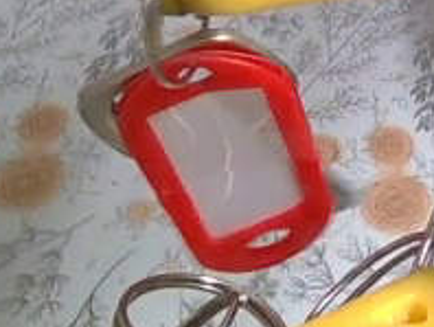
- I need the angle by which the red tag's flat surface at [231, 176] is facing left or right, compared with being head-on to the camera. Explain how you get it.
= Normal (right, down, forward): [0.06, 0.71, -0.70]
Result: 6 degrees right.
